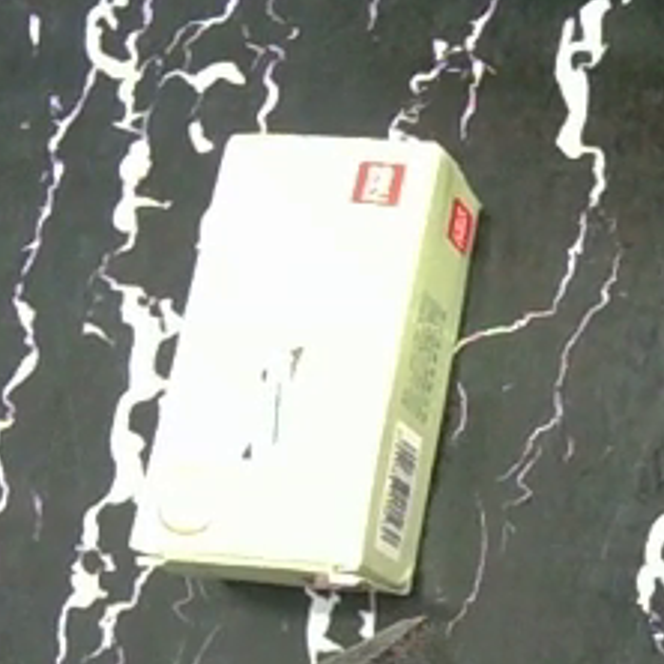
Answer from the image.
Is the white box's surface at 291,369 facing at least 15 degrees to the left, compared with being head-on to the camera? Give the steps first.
Normal (right, down, forward): x=-0.36, y=-0.39, z=-0.85
Result: yep

